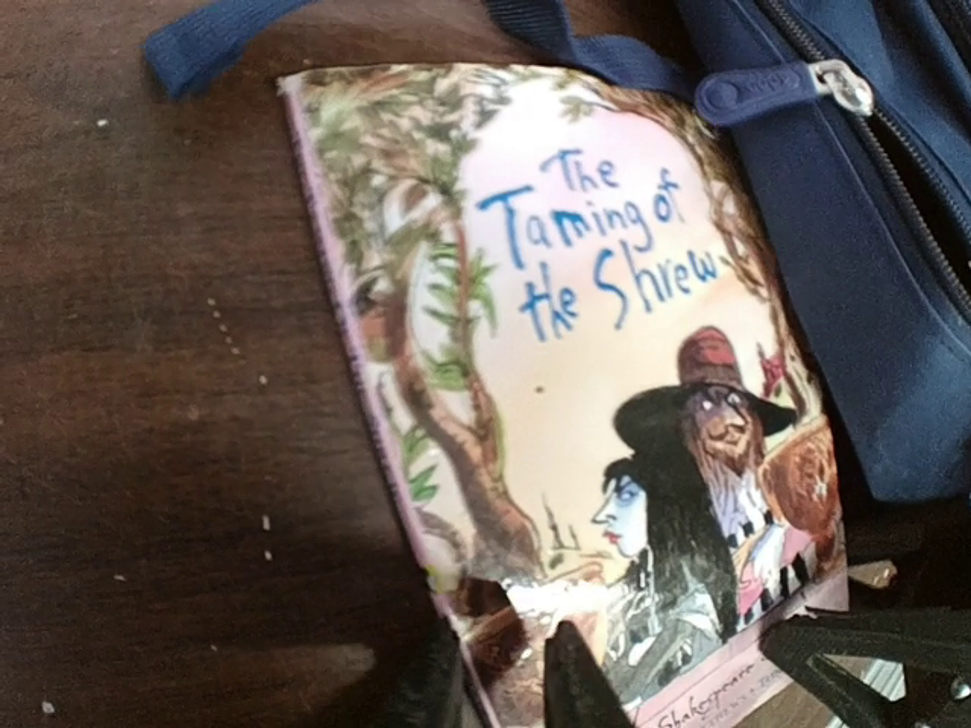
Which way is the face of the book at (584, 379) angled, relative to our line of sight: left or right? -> right
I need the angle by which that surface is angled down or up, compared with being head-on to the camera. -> 3° up
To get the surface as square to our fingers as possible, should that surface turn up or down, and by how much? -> turn it 27° down
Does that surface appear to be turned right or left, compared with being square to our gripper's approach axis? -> right
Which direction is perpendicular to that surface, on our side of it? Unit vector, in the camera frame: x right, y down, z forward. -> [0.40, -0.07, -0.92]
